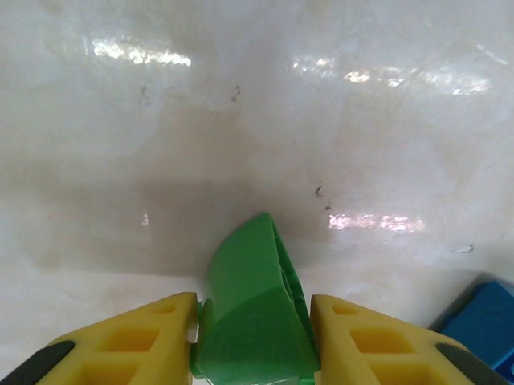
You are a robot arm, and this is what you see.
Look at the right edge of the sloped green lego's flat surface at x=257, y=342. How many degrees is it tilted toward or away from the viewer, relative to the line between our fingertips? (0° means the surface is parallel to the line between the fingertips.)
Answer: 0 degrees
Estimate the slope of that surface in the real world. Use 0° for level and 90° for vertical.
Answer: 12 degrees
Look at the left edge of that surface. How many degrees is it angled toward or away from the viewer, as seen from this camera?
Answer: 0 degrees
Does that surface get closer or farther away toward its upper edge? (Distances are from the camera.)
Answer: Closer
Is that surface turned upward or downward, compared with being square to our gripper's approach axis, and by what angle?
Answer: Up by 12 degrees
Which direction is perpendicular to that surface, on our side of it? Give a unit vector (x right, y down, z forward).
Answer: (0.00, 0.24, -0.97)
